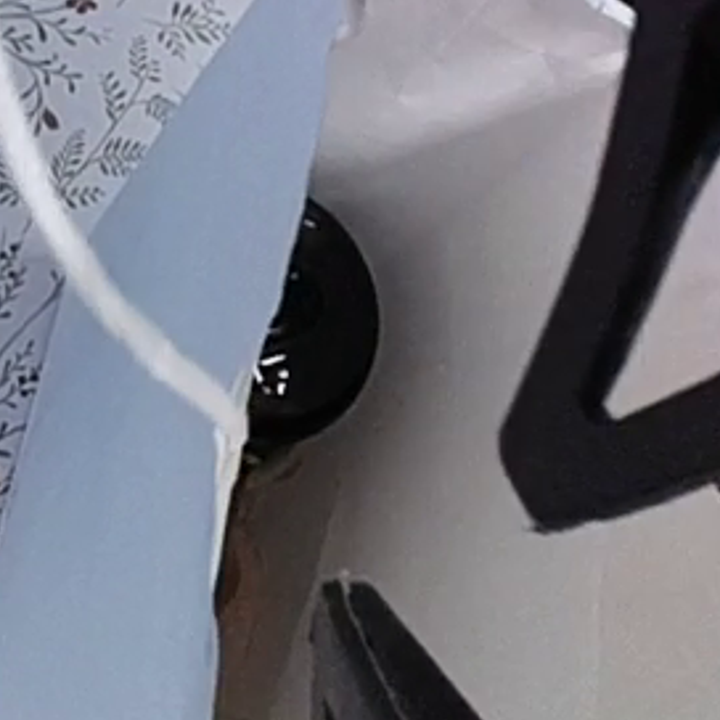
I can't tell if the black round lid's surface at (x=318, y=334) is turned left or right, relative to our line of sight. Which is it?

right

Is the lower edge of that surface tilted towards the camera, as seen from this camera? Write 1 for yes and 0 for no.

1

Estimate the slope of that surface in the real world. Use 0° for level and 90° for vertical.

10 deg

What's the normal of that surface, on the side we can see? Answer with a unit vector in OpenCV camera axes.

(0.55, -0.10, -0.83)

